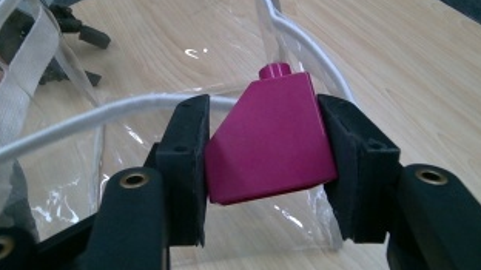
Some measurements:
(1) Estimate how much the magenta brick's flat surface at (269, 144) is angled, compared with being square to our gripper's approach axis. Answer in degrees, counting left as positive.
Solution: 8
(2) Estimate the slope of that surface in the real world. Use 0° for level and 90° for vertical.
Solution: 10 deg
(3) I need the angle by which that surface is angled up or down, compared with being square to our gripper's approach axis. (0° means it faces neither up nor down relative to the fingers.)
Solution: up by 43 deg
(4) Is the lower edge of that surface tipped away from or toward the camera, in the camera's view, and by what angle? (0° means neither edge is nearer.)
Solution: toward by 17 deg
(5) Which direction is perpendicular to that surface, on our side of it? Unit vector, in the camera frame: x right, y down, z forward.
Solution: x=-0.08, y=-0.32, z=-0.95
